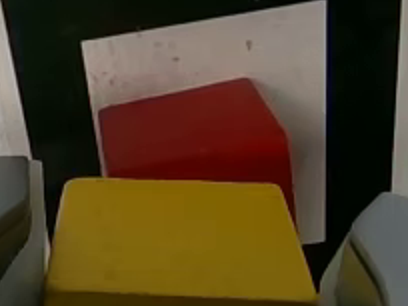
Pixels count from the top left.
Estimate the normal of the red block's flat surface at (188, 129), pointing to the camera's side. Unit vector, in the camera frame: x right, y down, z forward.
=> (-0.09, -0.90, -0.43)
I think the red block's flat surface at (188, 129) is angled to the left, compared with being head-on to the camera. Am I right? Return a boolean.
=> True
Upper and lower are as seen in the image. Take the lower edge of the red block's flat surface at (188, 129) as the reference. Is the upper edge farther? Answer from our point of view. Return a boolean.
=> True
